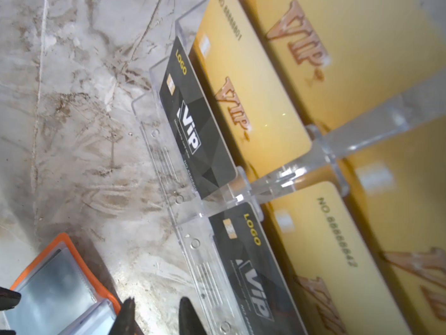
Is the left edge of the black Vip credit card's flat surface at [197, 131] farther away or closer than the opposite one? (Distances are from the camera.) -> Farther away
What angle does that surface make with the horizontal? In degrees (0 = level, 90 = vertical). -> 60°
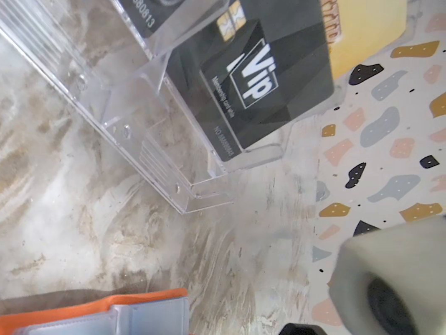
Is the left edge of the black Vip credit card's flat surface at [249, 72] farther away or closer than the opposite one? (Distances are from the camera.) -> Closer
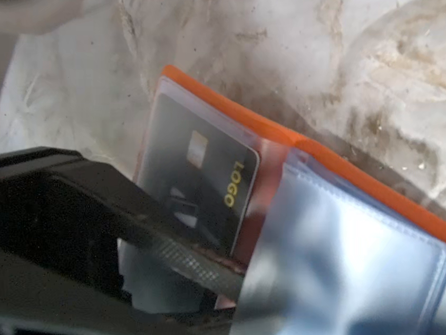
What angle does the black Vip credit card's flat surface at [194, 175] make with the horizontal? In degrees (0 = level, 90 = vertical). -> 6°
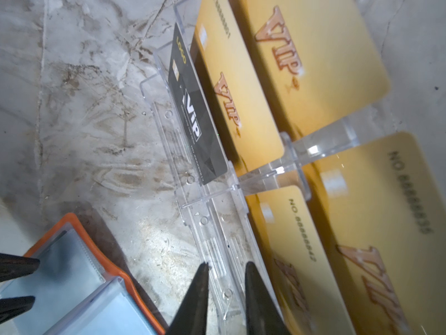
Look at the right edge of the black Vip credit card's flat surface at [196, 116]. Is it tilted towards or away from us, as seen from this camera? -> Towards
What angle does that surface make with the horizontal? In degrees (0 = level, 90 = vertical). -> 61°
